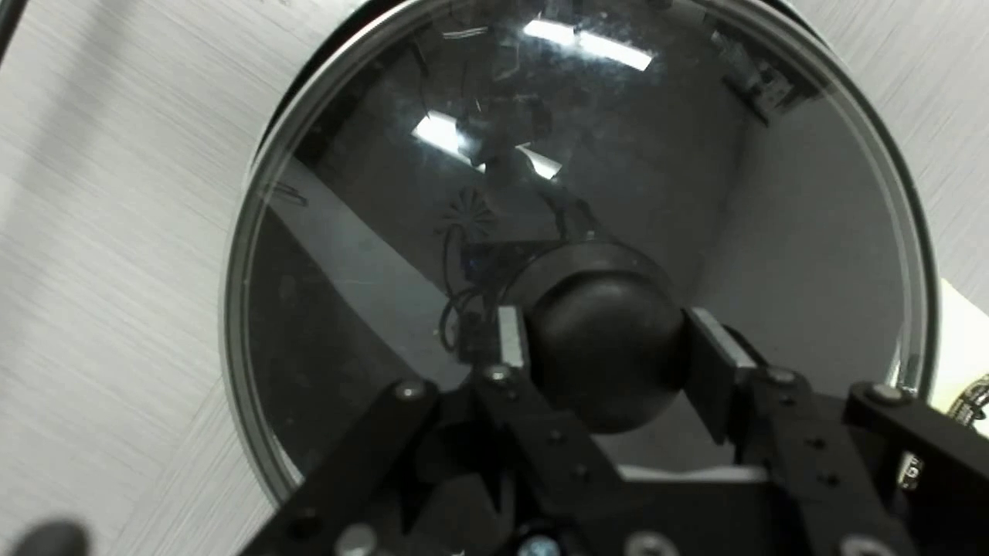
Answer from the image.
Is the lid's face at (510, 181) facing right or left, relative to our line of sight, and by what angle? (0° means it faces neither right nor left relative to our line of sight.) 2° right.
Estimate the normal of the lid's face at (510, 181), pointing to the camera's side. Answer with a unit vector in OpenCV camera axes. (0.01, 0.13, -0.99)
